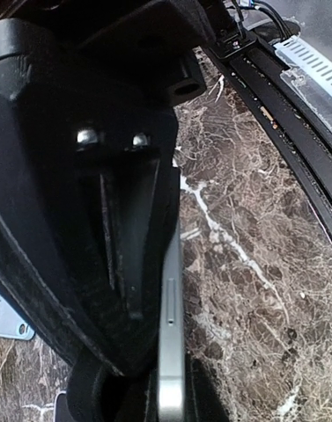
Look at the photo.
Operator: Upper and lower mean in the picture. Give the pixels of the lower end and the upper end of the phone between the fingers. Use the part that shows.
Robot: (170, 421) and (172, 219)
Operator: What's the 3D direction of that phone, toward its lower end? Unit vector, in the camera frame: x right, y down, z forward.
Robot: x=-0.02, y=0.62, z=-0.78
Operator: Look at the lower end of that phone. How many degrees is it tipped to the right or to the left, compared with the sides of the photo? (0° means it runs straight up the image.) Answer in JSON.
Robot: {"direction": "left", "degrees": 1}
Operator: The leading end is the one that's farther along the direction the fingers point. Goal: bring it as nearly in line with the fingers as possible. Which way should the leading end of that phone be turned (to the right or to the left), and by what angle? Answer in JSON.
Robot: {"turn": "left", "degrees": 1}
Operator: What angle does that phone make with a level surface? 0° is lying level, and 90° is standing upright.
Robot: 18 degrees
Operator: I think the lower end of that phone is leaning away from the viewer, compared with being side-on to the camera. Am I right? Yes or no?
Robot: No
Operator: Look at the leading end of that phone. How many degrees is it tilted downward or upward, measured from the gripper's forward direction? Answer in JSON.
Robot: {"direction": "up", "degrees": 15}
